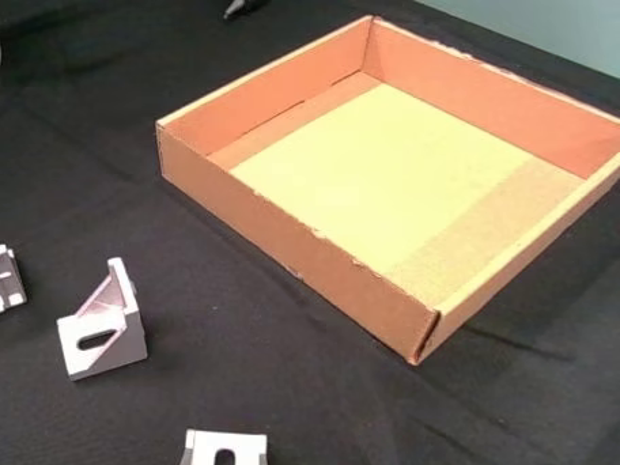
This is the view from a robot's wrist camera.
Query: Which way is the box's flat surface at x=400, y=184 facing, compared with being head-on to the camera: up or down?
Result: Up.
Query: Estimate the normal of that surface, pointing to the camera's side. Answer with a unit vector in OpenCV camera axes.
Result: [0.14, -0.72, -0.68]
